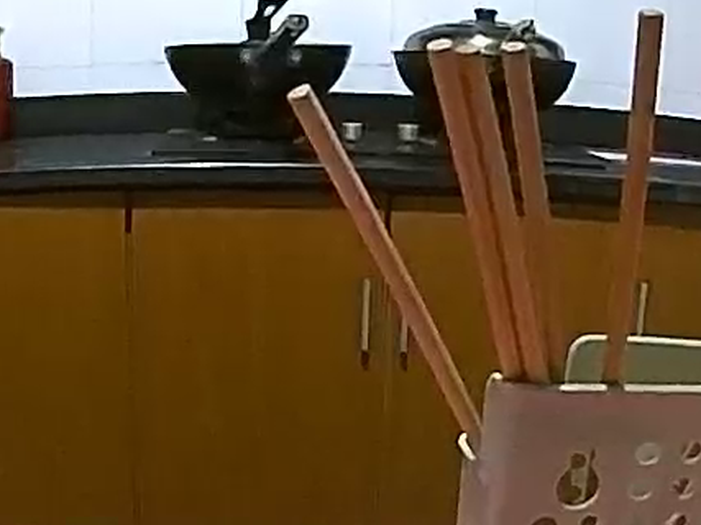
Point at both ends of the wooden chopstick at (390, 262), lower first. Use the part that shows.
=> (480, 439) and (296, 88)
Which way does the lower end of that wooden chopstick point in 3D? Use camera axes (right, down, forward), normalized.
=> [0.41, 0.75, 0.52]
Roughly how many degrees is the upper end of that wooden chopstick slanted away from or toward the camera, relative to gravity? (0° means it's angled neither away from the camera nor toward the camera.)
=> 28 degrees toward
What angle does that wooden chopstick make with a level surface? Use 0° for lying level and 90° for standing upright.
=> 53 degrees
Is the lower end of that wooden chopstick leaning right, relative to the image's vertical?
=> Yes
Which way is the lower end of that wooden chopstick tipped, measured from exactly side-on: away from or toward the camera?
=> Away
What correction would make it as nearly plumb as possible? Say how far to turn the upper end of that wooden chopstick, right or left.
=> Turn it 28 degrees right
